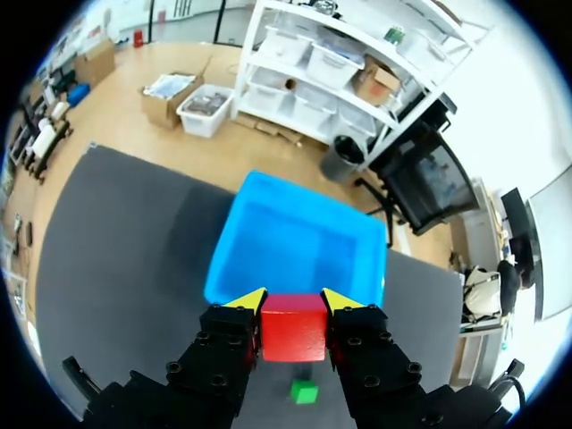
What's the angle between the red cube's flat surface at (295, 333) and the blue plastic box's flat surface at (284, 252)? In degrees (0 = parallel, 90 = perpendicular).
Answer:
22°
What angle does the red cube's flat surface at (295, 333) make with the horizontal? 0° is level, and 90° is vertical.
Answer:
25°
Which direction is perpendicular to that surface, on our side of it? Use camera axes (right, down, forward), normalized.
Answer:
(-0.01, -0.11, -0.99)
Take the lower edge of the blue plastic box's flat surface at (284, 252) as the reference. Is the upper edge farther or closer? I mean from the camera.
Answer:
farther
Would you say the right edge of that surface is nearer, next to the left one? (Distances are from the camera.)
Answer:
no
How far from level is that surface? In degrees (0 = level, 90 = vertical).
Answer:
3°
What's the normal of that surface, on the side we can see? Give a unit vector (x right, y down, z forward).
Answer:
(0.29, -0.34, -0.89)
